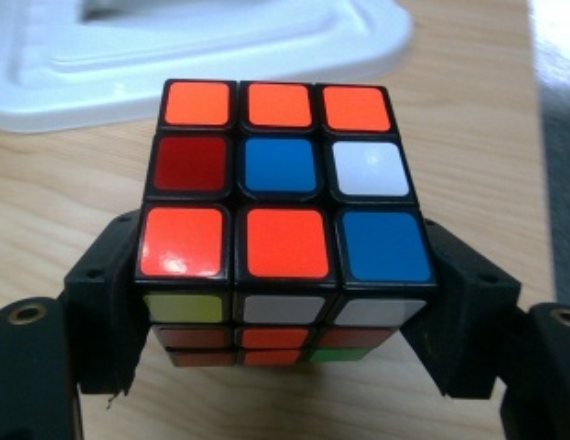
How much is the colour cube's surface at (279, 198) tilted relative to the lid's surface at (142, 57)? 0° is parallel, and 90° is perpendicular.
2 deg
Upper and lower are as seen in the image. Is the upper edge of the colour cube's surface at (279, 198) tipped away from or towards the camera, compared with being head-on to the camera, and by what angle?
34 deg away from the camera
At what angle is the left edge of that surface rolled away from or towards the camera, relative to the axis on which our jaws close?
0 deg
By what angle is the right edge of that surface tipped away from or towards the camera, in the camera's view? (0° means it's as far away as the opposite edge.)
8 deg away from the camera
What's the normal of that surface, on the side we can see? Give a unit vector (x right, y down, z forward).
(0.12, -0.51, -0.85)
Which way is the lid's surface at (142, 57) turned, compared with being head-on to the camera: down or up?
Up
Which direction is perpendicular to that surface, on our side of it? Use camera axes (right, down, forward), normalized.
(0.09, -0.53, -0.84)
